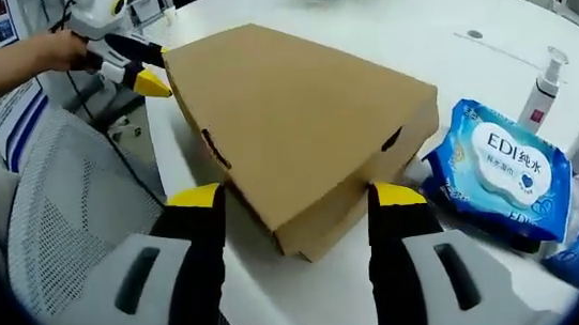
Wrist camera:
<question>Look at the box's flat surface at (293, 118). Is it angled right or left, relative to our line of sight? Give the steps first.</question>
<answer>Normal (right, down, forward): [-0.13, -0.63, -0.77]
Result: Left</answer>
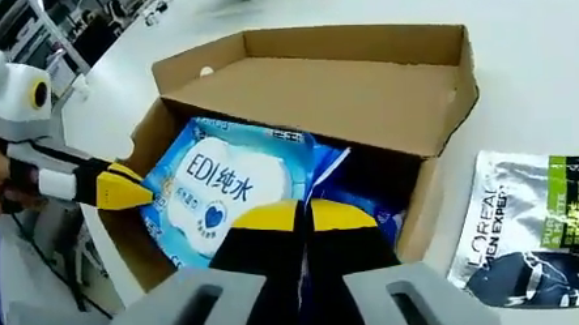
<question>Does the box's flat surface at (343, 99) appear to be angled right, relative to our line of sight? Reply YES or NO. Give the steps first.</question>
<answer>Normal (right, down, forward): [-0.18, -0.80, -0.57]
Result: NO</answer>
